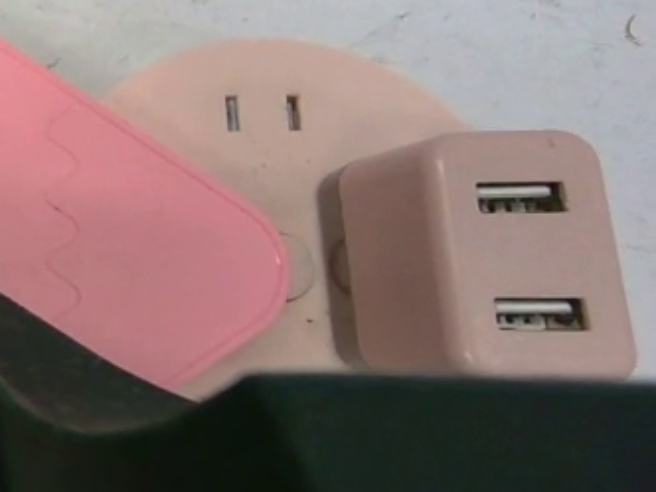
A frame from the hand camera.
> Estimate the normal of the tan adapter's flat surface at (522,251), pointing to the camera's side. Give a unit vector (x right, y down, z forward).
(0.38, -0.15, -0.91)
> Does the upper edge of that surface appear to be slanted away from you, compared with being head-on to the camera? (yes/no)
yes
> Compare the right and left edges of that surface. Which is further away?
right
